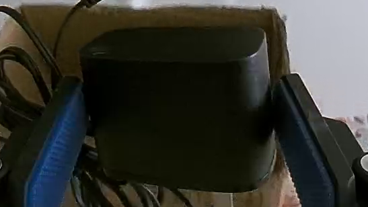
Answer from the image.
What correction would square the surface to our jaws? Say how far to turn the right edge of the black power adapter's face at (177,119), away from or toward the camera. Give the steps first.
Normal (right, down, forward): (-0.24, 0.47, -0.85)
Line between the fingertips: (1.00, 0.00, 0.02)
Result: turn it 15° away from the camera
